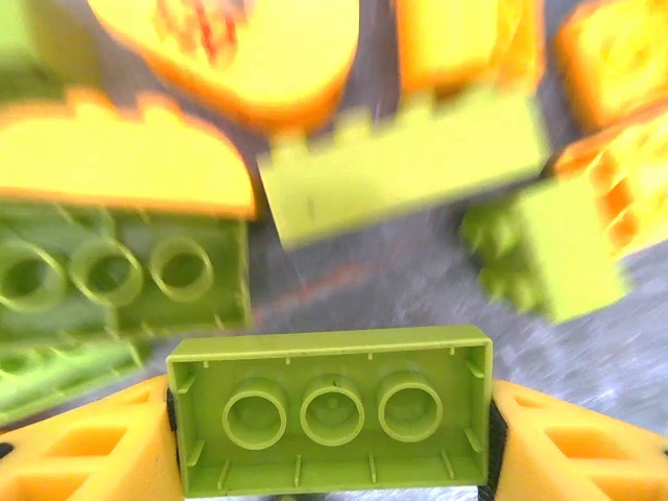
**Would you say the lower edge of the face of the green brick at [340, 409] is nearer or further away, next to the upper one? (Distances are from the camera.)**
further away

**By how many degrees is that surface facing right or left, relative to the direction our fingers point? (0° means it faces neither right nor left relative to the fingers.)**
right by 4 degrees

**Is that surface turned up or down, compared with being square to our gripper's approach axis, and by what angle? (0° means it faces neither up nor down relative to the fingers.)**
up by 21 degrees

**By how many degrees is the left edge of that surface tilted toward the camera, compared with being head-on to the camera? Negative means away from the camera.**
4

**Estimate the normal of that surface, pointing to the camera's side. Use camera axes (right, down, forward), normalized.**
(0.05, 0.09, -1.00)

